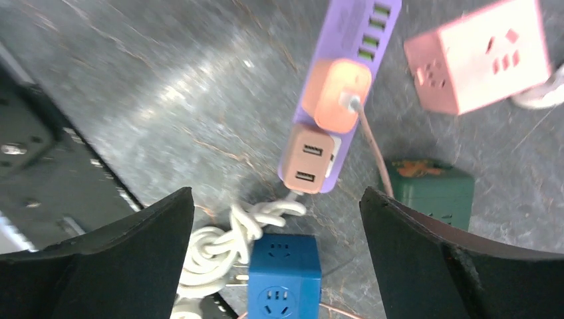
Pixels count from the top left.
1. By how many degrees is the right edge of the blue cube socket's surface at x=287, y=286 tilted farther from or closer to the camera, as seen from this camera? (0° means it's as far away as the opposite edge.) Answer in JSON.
{"direction": "farther", "degrees": 1}
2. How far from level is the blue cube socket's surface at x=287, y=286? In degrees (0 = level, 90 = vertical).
2 degrees.
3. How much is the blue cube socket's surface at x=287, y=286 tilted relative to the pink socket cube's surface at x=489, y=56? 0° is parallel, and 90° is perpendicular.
1 degree.
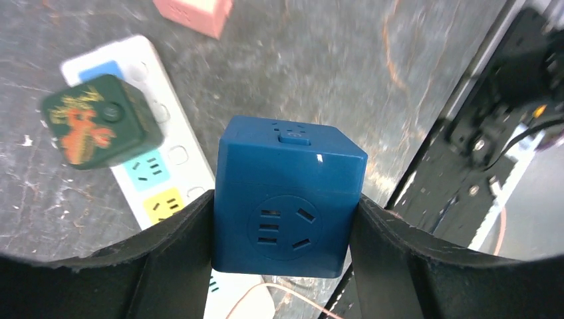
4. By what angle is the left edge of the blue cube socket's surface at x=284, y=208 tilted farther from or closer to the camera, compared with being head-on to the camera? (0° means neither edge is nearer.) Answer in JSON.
{"direction": "closer", "degrees": 5}
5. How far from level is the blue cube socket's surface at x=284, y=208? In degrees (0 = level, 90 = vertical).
14 degrees.
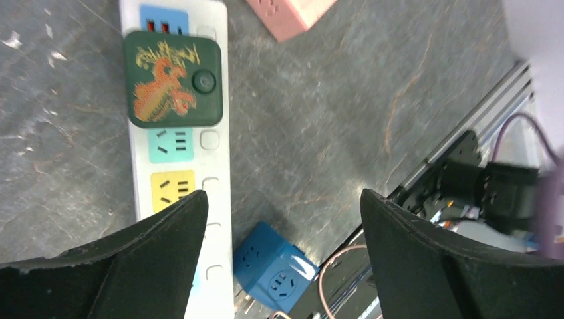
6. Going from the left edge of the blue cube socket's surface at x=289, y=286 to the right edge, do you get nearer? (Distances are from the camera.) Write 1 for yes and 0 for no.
0
